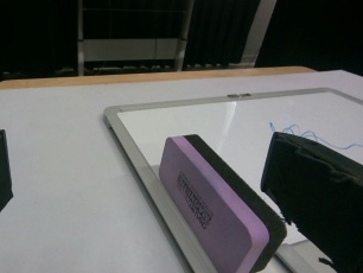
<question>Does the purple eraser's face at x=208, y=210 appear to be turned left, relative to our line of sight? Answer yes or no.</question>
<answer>yes</answer>
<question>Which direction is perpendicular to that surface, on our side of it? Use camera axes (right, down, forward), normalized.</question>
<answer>[-0.85, 0.07, -0.52]</answer>
